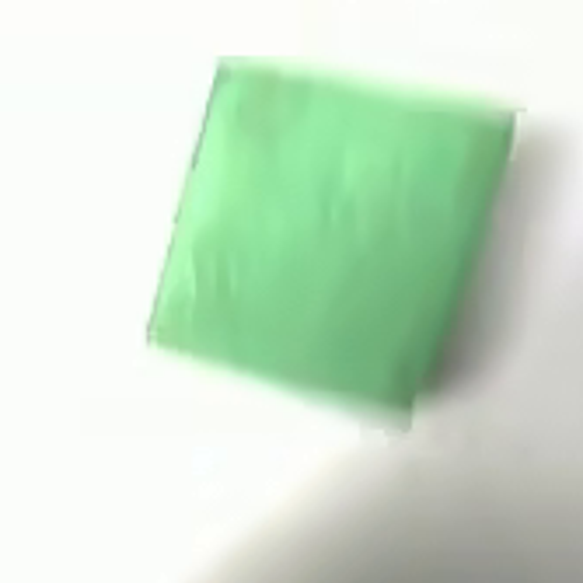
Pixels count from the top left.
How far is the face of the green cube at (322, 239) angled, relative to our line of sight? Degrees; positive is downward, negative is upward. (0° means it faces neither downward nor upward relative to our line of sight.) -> -3
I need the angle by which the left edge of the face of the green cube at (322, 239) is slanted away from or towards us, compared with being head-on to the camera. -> towards us by 2°
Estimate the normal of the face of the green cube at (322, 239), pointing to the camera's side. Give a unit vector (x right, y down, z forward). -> x=0.01, y=-0.02, z=-1.00
